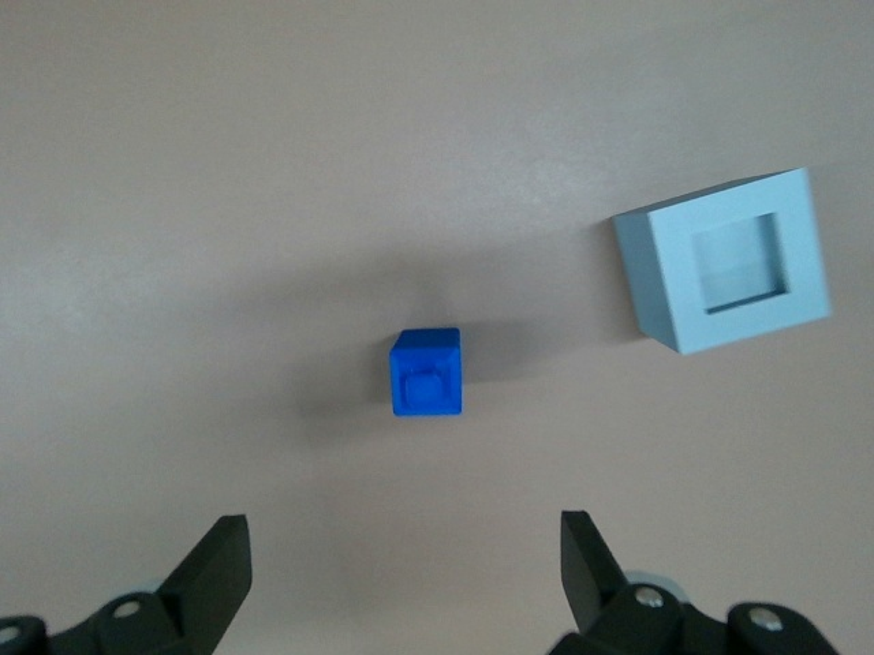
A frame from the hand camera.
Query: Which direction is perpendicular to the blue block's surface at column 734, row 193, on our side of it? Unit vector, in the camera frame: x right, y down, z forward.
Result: x=-0.05, y=0.17, z=-0.98
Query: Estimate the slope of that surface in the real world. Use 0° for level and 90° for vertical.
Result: 0°
